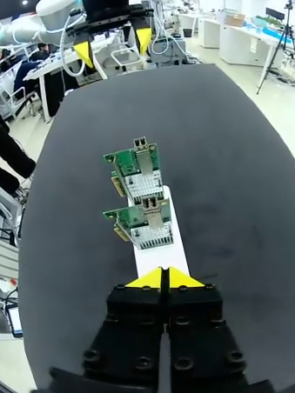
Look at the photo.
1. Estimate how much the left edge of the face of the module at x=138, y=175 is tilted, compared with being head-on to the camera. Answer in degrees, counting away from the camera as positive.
-9
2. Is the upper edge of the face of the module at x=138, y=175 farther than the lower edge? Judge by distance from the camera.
No.
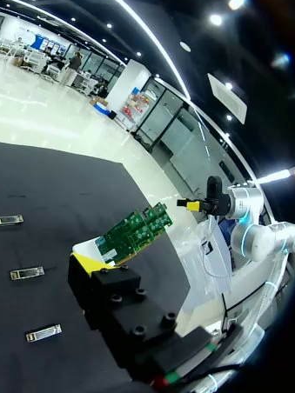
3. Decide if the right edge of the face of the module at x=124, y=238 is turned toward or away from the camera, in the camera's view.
Toward.
